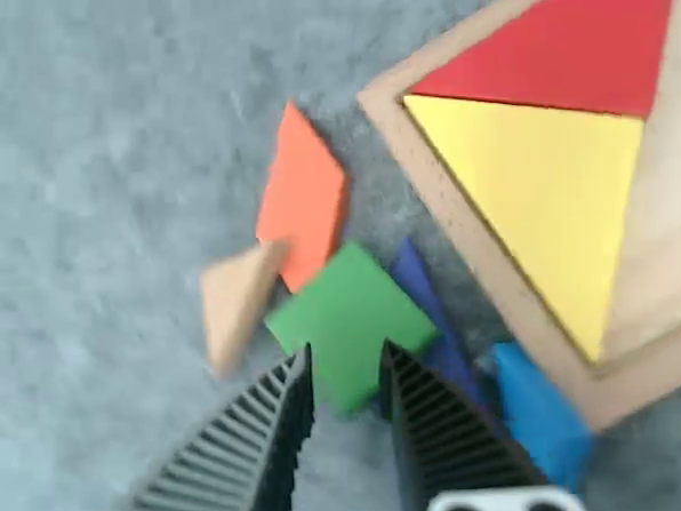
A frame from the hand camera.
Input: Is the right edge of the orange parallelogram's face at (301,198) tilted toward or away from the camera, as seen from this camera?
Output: Toward the camera.
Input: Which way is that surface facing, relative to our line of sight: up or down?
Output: Up.
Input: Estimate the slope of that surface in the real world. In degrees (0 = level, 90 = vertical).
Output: 3°.
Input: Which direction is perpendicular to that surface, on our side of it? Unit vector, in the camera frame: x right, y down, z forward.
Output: [-0.31, -0.19, -0.93]
